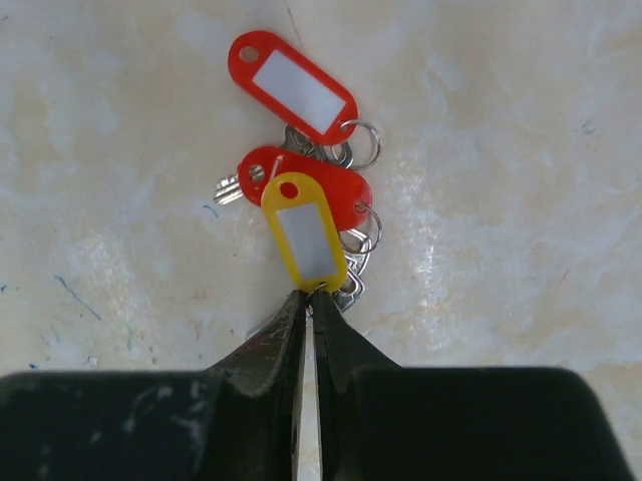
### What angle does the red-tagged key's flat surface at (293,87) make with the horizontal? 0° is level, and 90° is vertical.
13°

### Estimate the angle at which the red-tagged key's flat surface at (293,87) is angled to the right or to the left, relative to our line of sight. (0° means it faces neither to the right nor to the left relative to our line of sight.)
to the right by 4°

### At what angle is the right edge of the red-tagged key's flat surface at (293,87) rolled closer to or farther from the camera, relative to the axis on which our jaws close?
farther from the camera by 6°

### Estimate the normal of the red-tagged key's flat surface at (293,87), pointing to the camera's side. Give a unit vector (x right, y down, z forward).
(0.13, 0.05, -0.99)

